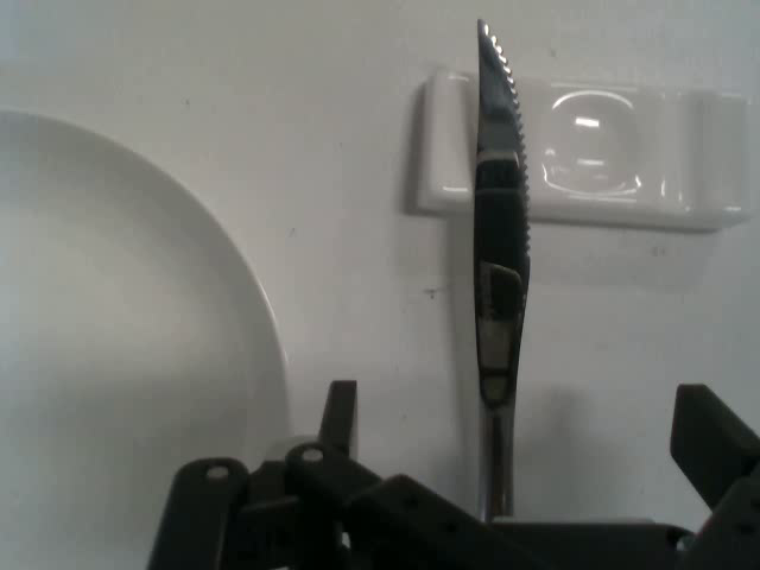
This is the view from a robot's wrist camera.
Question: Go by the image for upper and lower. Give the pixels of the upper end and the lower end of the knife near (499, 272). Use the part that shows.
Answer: (502, 19) and (498, 521)

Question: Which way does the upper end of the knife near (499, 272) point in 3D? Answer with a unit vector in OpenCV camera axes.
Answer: x=-0.01, y=-1.00, z=-0.08

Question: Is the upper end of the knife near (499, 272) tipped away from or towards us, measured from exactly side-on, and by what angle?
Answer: 4 degrees towards us

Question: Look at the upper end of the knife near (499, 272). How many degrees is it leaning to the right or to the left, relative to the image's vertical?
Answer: 0 degrees

